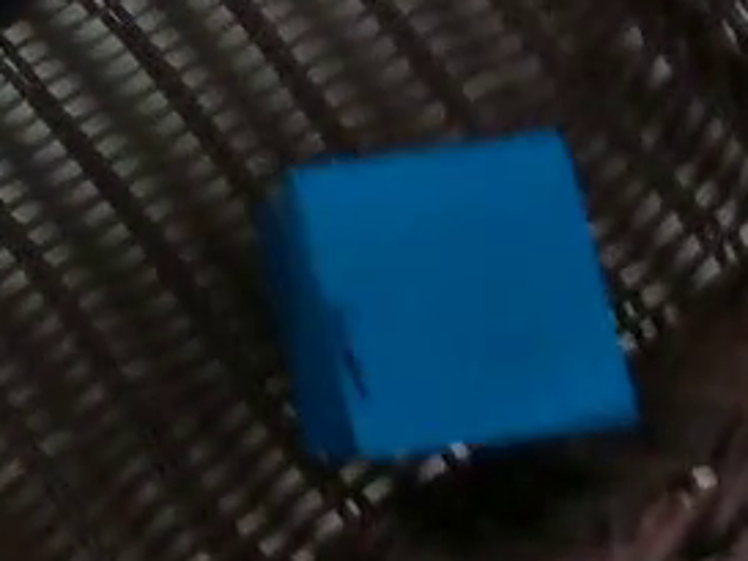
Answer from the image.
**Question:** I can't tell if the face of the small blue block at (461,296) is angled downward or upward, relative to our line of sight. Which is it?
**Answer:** upward

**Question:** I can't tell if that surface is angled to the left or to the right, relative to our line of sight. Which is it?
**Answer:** to the right

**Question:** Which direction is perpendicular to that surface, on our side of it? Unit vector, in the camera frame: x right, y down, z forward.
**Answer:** [0.21, -0.18, -0.96]

